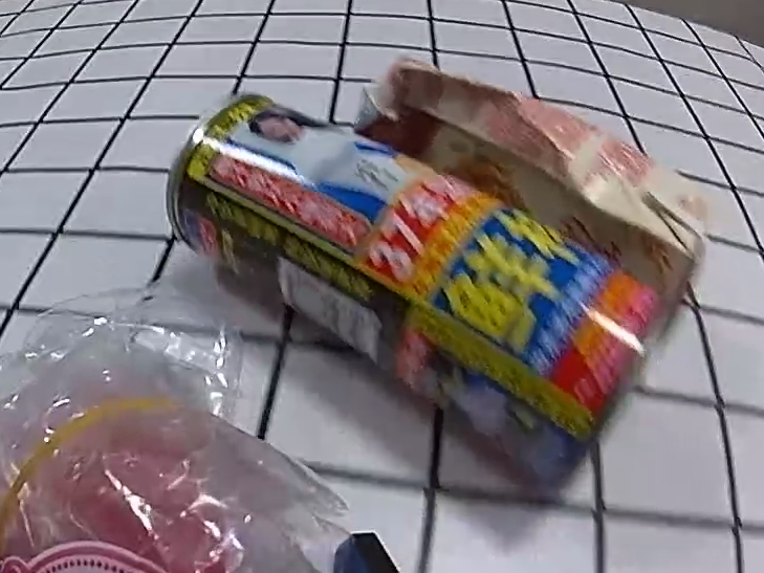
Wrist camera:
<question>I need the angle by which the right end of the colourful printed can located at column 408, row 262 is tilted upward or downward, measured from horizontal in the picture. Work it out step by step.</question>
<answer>Ends: right column 615, row 406; left column 186, row 138
Result: 32 degrees down</answer>
